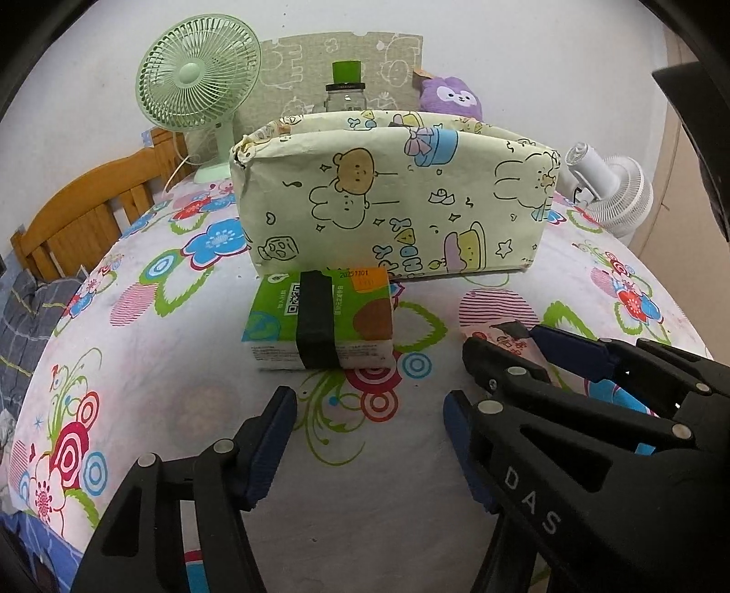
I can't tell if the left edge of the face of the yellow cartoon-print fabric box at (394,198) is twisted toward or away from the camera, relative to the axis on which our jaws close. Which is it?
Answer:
toward the camera
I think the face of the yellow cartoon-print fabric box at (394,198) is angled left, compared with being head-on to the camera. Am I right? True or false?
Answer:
false
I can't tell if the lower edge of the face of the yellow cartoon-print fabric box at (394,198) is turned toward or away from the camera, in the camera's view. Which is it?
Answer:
away from the camera
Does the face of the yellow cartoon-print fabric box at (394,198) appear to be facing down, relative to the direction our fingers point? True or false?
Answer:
true
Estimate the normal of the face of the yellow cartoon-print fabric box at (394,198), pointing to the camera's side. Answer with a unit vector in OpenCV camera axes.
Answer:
[0.18, 0.67, -0.72]
